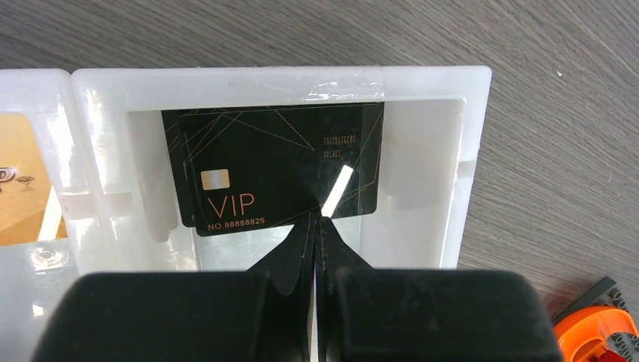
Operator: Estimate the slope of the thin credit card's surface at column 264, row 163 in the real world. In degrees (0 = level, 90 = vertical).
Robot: 4°
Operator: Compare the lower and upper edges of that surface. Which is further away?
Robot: the lower edge
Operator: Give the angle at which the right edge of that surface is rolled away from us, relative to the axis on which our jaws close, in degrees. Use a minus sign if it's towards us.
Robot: 16
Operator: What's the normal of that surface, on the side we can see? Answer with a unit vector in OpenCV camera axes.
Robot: x=0.27, y=0.40, z=-0.87
